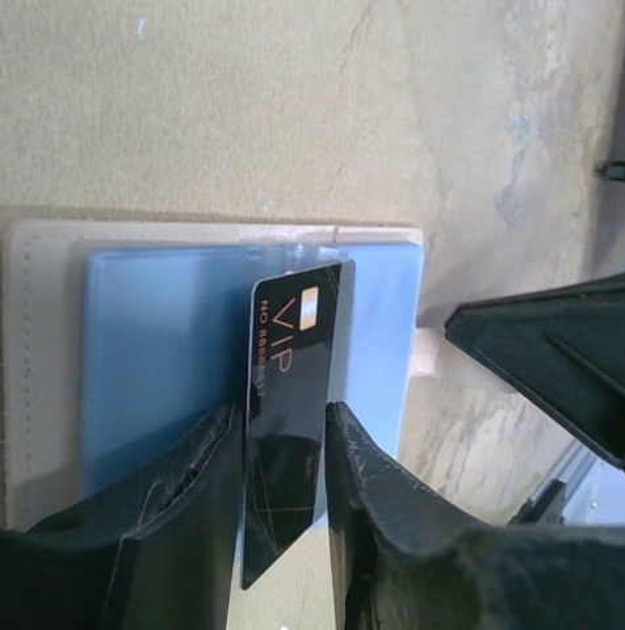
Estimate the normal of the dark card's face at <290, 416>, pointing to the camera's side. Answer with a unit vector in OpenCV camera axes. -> (0.78, 0.21, -0.59)
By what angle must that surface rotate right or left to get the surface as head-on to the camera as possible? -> turn it left by 53 deg
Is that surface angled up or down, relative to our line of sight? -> down
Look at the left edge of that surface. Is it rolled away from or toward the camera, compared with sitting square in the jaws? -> toward the camera
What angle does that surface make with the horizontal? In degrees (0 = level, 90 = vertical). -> 1 deg
